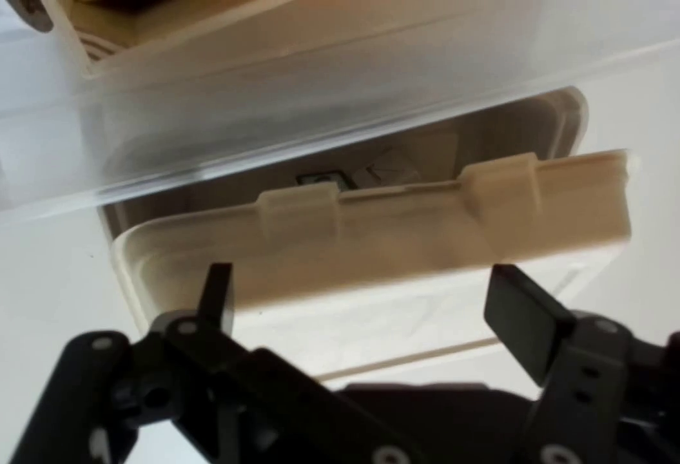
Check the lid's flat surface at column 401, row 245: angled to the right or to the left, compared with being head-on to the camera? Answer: To the right.
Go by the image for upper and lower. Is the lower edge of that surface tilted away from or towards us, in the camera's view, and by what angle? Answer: Towards us by 8°.
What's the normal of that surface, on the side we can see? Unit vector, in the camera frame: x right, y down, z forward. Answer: [0.25, -0.15, -0.96]
